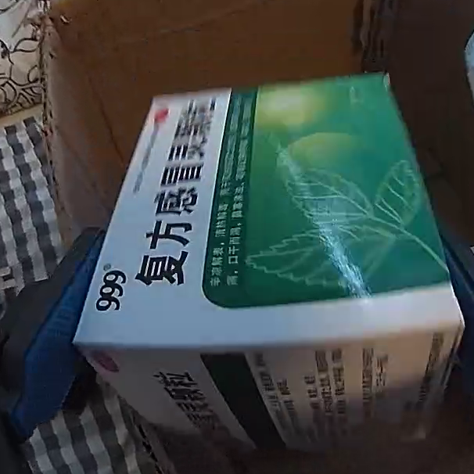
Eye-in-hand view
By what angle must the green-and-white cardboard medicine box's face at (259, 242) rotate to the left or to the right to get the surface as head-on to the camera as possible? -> turn it 11° right
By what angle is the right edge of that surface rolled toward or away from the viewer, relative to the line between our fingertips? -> 8° toward
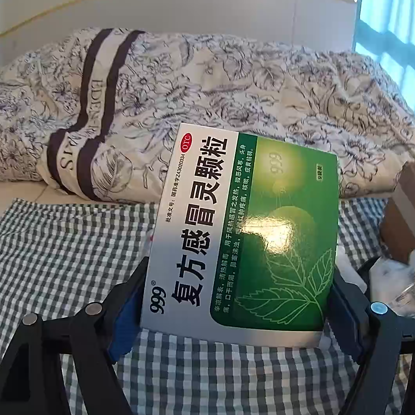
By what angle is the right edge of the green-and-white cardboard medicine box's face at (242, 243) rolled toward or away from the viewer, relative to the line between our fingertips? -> 4° away
